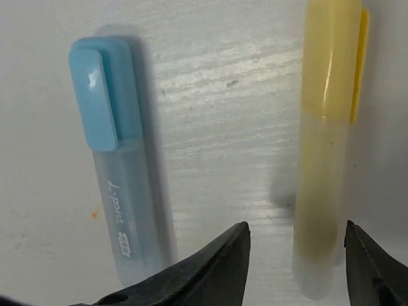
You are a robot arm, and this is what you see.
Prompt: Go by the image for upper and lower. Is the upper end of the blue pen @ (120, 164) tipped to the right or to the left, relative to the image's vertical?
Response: Left.

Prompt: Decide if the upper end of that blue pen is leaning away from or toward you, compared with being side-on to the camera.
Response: Toward.

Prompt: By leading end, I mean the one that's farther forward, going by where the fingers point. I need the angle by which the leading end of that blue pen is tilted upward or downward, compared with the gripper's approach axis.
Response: Up by 64 degrees.

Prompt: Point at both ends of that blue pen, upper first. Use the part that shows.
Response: (98, 37) and (142, 282)

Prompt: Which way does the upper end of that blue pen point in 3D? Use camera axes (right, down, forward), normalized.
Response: x=-0.06, y=-0.95, z=-0.32

